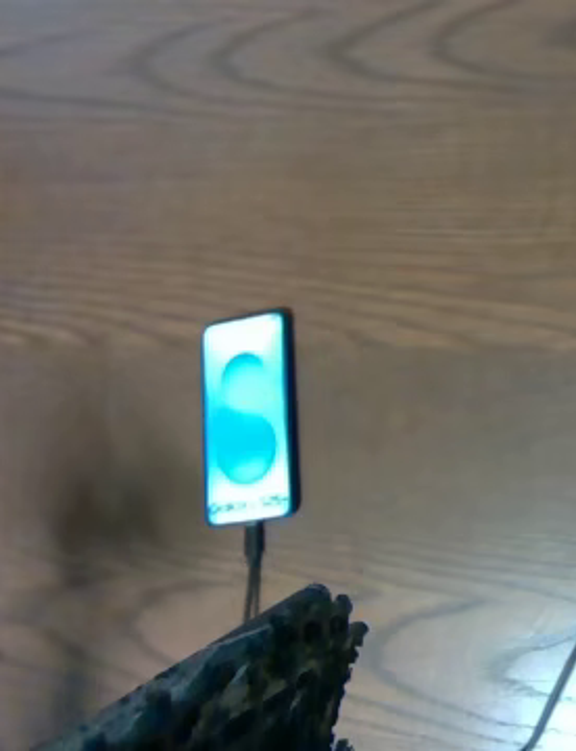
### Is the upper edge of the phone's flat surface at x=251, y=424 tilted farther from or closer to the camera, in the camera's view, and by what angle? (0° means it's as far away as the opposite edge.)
farther from the camera by 5°

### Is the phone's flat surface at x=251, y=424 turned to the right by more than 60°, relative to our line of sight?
no

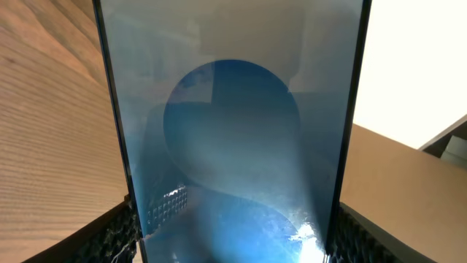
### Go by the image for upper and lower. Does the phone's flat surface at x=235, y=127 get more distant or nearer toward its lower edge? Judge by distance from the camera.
more distant

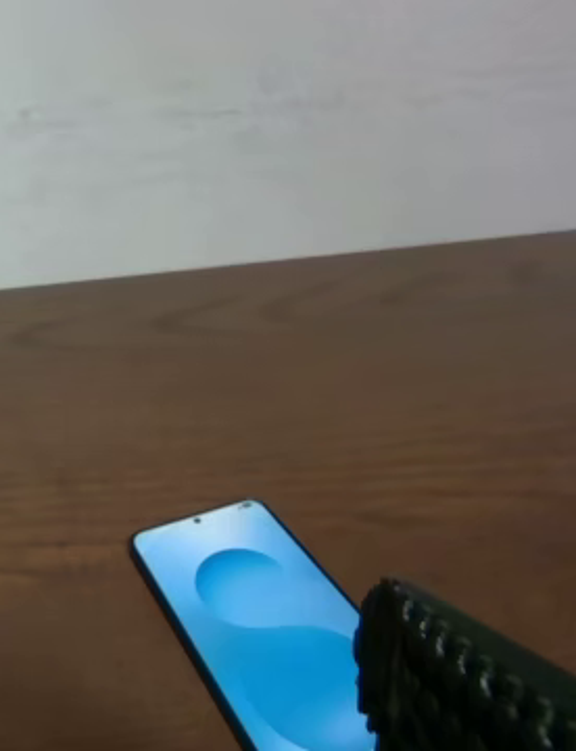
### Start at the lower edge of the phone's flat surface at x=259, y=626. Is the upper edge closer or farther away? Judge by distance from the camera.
farther away

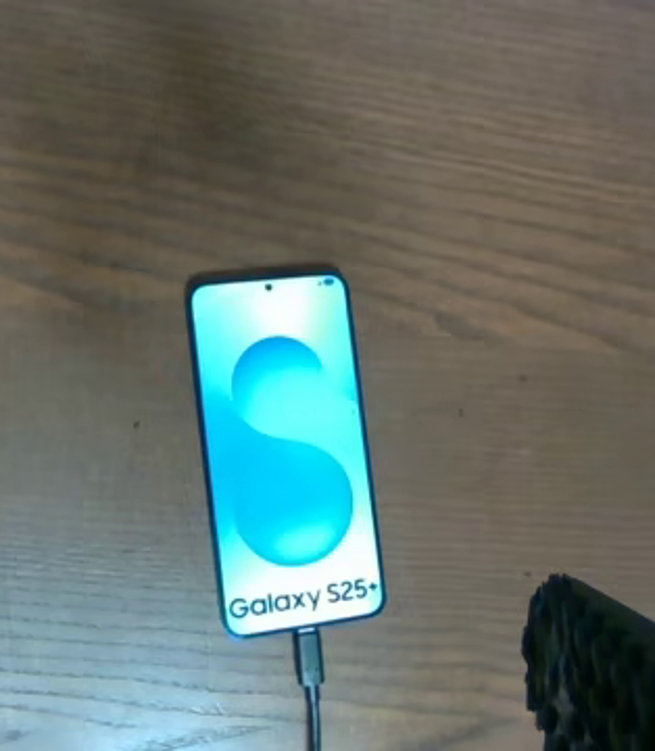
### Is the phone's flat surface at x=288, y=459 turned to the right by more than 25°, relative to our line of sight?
no

